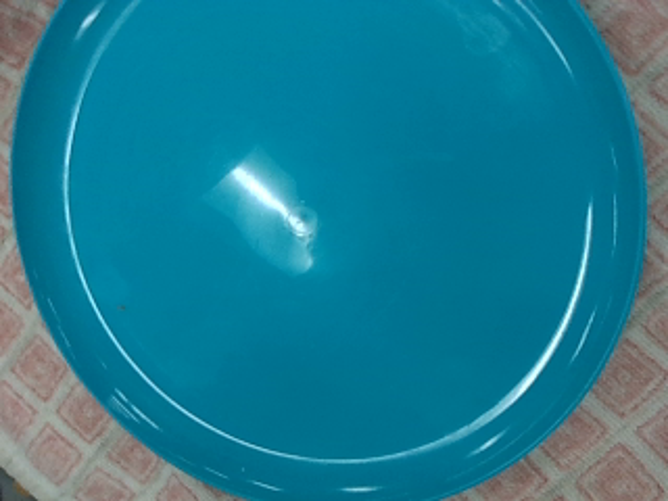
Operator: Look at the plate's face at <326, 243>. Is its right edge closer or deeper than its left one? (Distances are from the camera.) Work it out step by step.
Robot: Normal (right, down, forward): (-0.26, 0.19, -0.95)
Result: Closer.
